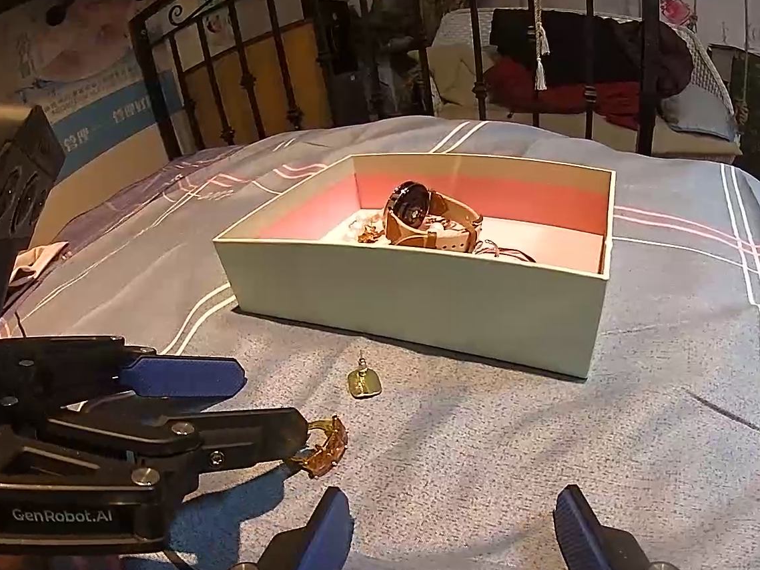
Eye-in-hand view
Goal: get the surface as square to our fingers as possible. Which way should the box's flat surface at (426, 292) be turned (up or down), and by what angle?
turn it 32 degrees up
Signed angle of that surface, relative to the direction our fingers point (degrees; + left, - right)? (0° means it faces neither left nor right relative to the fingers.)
24
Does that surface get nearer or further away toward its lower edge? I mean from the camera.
further away
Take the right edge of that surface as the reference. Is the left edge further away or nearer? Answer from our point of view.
further away
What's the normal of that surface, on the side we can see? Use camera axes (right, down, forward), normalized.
(-0.47, 0.51, -0.72)
